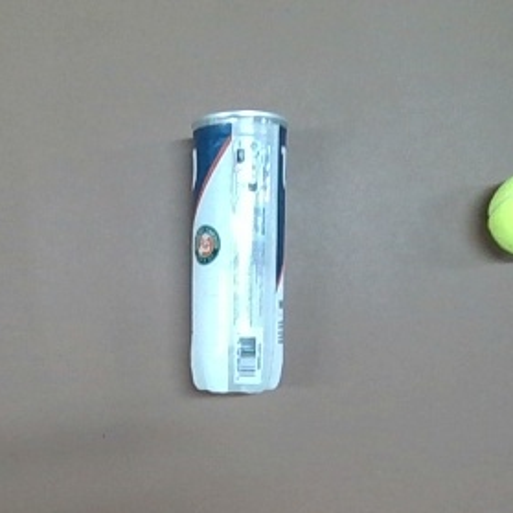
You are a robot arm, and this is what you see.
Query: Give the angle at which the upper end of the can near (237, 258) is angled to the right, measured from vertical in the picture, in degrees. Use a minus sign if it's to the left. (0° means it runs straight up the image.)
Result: -2
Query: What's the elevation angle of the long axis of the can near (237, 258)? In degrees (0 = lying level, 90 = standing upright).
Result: 1 degree
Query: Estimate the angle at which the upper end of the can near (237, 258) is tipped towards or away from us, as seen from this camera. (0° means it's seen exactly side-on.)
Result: 4 degrees away from us
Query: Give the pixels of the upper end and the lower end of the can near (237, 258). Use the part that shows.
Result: (233, 112) and (241, 392)
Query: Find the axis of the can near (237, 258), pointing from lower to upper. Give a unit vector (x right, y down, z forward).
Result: x=-0.04, y=-1.00, z=0.07
